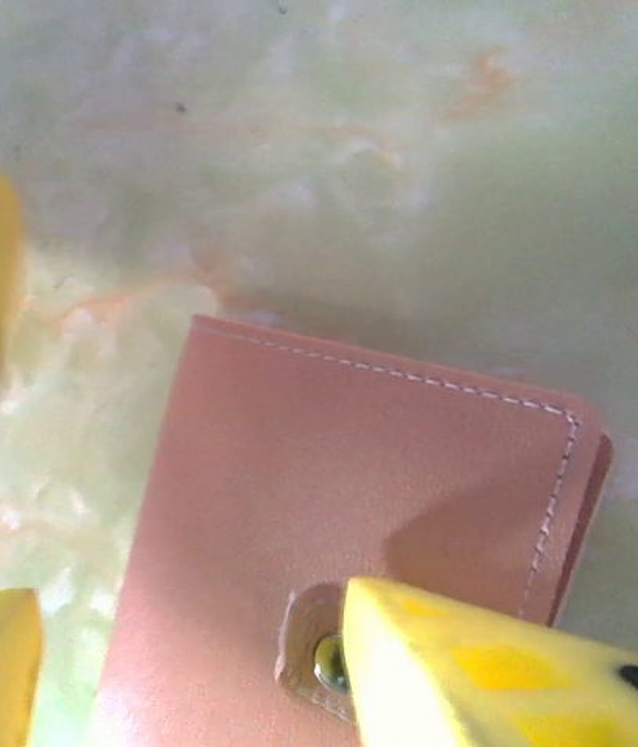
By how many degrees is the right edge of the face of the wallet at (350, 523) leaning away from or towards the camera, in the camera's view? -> towards by 15°
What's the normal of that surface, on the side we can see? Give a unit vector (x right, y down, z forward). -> [-0.31, -0.12, -0.94]
